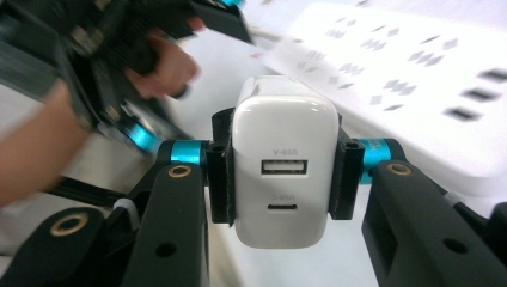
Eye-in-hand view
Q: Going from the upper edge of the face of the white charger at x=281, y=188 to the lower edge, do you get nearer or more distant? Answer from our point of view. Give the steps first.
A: Normal (right, down, forward): x=-0.05, y=0.34, z=-0.94
Result: More distant
